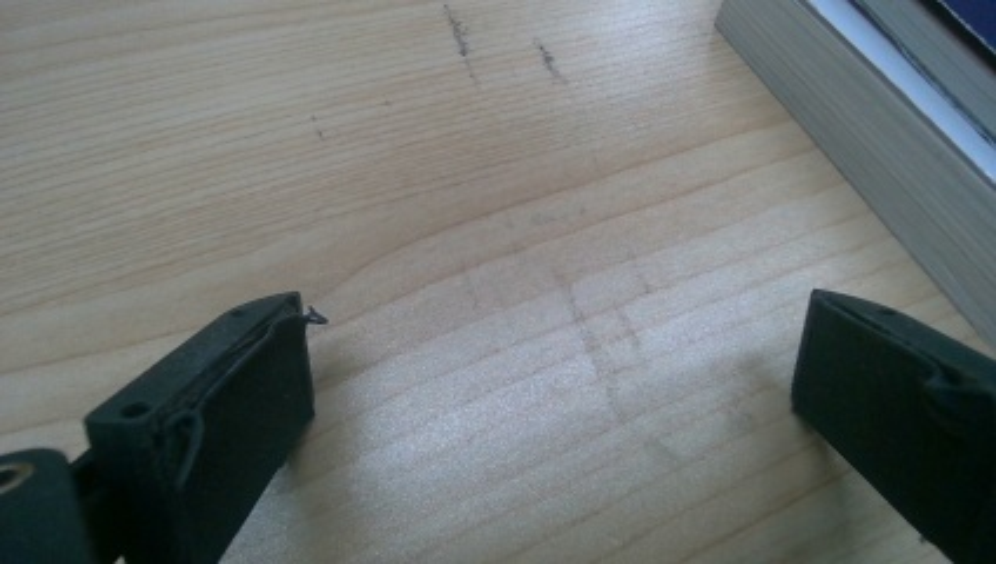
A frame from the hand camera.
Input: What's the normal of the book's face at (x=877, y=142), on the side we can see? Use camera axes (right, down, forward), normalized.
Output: x=-0.93, y=0.31, z=-0.18
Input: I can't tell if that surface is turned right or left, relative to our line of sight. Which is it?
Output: left
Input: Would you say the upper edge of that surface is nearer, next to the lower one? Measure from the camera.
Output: yes
